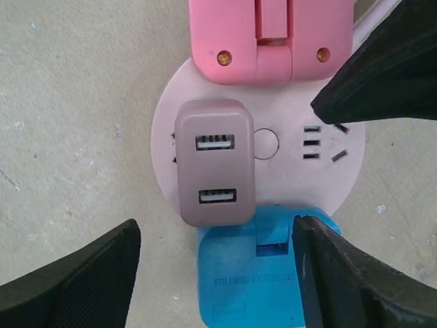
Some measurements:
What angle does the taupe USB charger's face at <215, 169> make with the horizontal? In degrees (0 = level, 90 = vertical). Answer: 3°.
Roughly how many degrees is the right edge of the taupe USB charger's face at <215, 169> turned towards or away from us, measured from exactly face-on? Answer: Away from us by 5°.
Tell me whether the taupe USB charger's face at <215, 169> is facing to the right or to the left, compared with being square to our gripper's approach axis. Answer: To the right.
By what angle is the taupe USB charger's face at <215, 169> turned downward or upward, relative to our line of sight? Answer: Downward by 12°.
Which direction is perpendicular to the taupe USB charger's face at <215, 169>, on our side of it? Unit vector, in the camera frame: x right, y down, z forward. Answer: [0.09, 0.19, -0.98]
